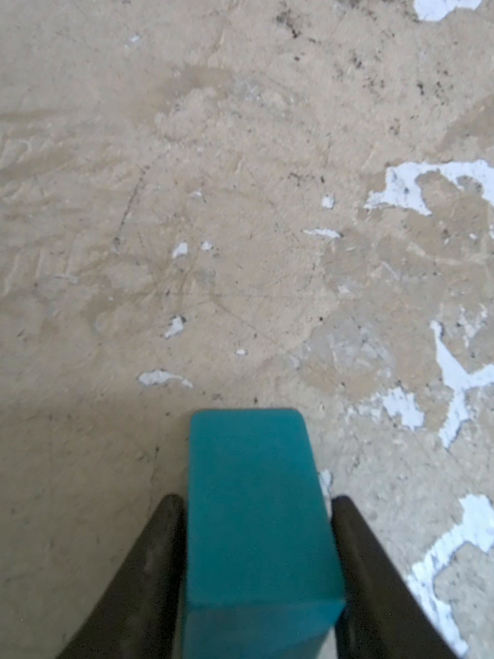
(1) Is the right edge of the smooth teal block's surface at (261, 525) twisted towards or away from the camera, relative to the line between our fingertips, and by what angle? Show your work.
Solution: Normal (right, down, forward): [0.09, -0.71, -0.70]
Line between the fingertips: [1.00, 0.00, -0.02]
Result: Away from the camera by 6°.
